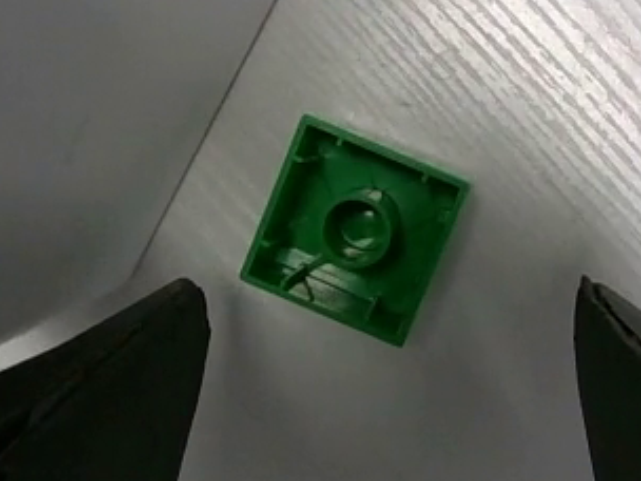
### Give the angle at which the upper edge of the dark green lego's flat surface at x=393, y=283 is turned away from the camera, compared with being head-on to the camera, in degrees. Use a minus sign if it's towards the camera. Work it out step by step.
Normal (right, down, forward): [-0.20, 0.13, -0.97]
Result: -11

